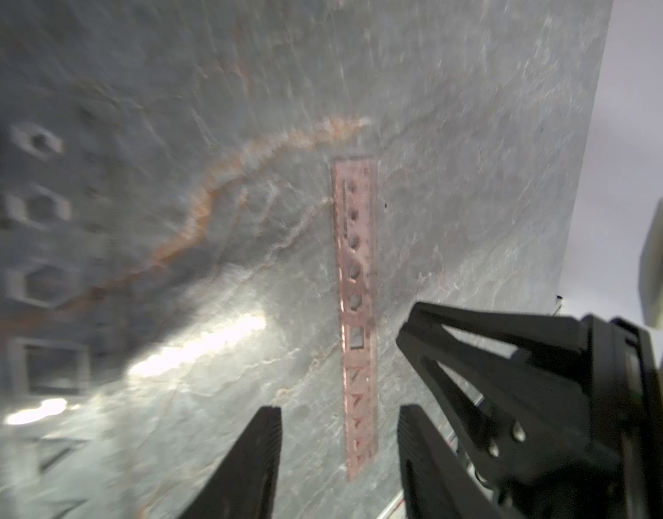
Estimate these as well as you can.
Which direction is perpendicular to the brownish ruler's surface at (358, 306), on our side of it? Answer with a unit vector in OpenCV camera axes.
x=0.64, y=0.22, z=-0.74
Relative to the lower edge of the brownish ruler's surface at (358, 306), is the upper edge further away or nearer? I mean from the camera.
nearer
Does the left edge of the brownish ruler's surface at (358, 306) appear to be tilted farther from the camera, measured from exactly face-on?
no
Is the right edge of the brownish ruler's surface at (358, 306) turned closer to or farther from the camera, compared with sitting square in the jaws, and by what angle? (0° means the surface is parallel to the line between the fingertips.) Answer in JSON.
{"direction": "farther", "degrees": 40}
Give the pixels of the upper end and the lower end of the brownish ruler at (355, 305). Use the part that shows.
(350, 157) and (362, 479)
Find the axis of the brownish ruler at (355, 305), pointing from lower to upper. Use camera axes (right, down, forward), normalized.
x=-0.06, y=-0.94, z=-0.32
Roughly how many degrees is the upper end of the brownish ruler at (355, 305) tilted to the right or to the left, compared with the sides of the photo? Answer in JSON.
{"direction": "left", "degrees": 2}
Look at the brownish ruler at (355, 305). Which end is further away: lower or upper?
lower
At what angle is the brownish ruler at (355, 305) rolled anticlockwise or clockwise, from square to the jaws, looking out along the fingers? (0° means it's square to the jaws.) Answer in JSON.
{"direction": "anticlockwise", "degrees": 3}
